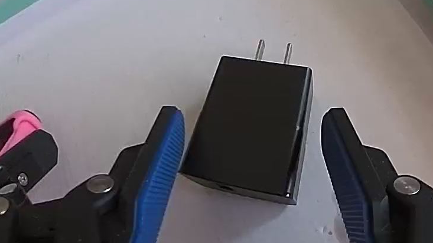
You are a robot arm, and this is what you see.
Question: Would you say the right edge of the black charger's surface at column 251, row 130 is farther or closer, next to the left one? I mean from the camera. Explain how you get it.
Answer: Normal (right, down, forward): x=-0.25, y=-0.35, z=-0.90
Result: closer

